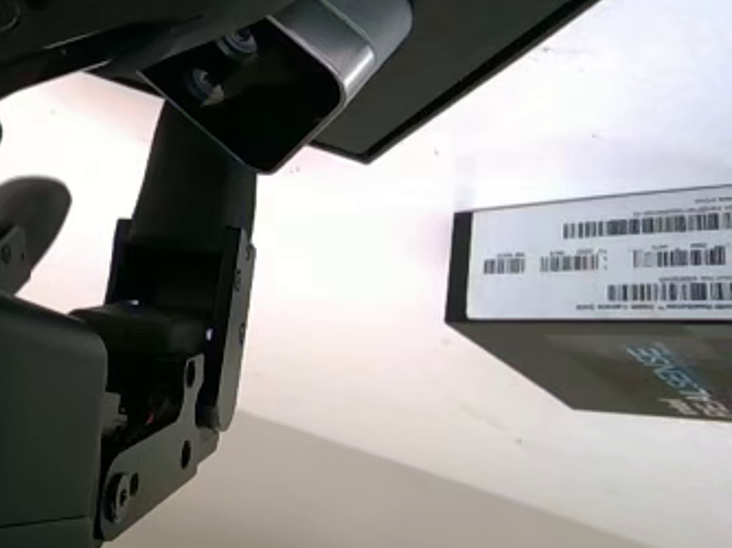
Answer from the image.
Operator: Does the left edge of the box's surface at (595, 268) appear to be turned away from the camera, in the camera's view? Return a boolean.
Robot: True
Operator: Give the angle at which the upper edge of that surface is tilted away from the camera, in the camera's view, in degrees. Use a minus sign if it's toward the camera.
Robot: 20
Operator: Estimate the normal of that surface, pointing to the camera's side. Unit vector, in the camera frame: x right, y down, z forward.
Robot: (-0.55, -0.31, -0.77)
